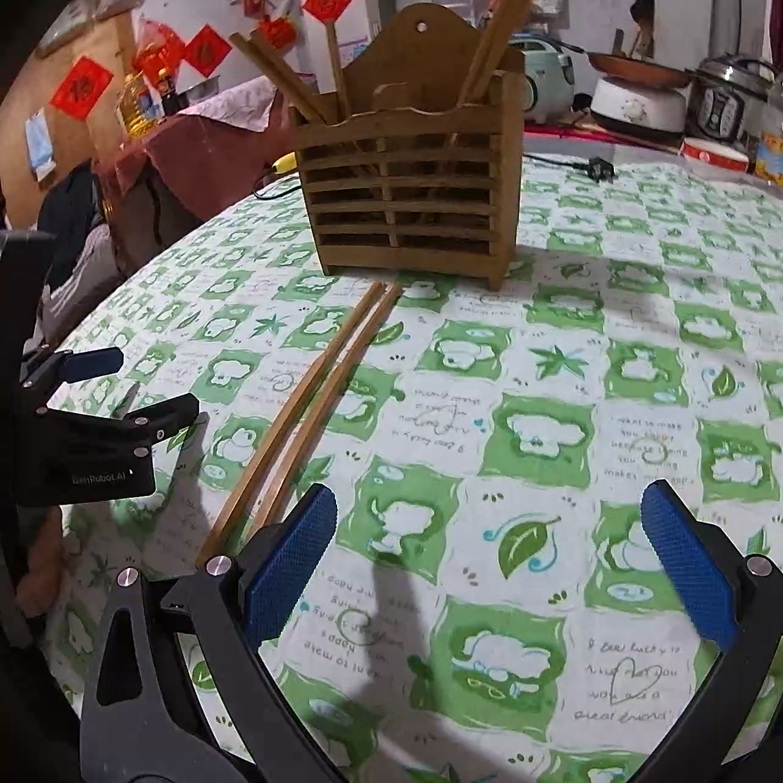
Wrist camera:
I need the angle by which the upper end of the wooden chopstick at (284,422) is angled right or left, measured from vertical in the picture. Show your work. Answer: Ends: upper (382,283); lower (205,569)
Result: Right by 32°
